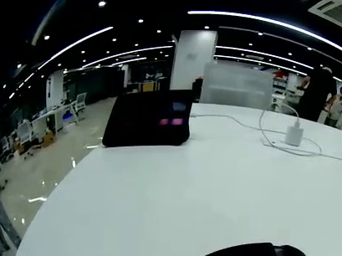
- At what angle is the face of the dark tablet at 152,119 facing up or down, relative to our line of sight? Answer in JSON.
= {"direction": "up", "degrees": 21}
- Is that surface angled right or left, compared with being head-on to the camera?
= Left
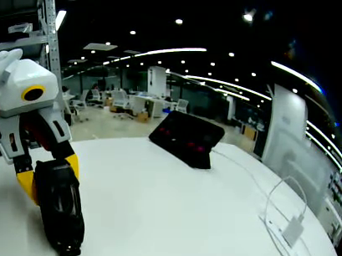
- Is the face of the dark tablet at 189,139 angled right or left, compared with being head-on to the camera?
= Left
